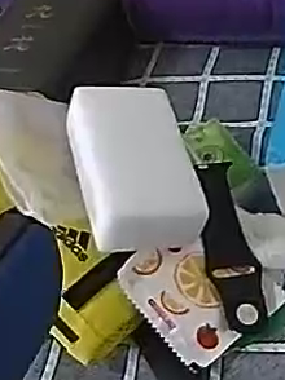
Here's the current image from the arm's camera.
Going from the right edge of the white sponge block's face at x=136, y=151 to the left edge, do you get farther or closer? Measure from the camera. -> closer
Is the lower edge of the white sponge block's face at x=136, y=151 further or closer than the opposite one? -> closer
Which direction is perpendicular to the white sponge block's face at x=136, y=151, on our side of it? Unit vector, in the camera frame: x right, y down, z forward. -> (0.19, -0.61, -0.77)
